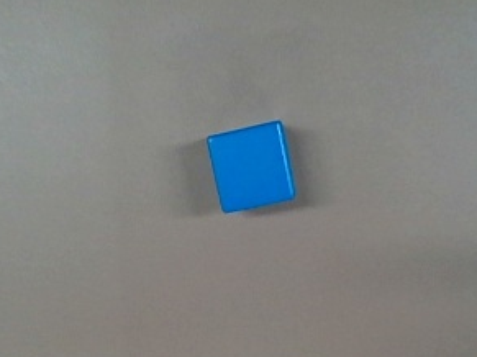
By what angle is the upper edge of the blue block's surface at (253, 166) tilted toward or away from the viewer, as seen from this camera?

toward by 1 deg

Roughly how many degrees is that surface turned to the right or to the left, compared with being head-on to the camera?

0 deg

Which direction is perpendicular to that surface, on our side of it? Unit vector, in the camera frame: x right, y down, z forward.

x=-0.01, y=0.04, z=-1.00

